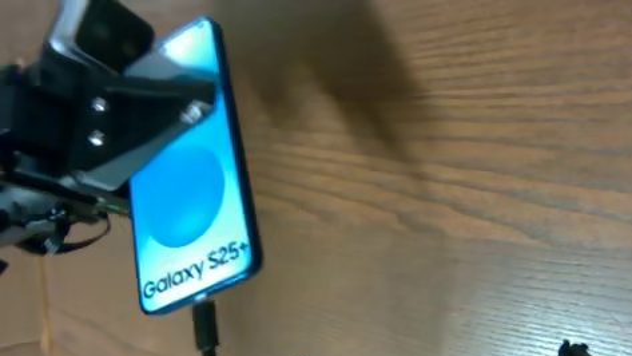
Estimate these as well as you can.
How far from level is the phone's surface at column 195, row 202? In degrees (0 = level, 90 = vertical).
21°.
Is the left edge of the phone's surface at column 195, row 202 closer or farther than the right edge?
Farther.
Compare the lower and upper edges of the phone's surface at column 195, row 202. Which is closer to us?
Lower.
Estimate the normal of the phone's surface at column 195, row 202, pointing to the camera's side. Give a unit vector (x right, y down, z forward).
x=-0.54, y=-0.31, z=-0.78
